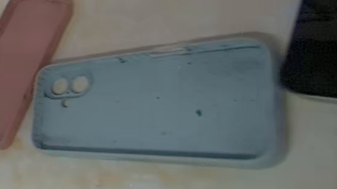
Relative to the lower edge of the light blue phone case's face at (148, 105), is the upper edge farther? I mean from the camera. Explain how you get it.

Normal (right, down, forward): [-0.52, -0.33, -0.79]
Result: Yes

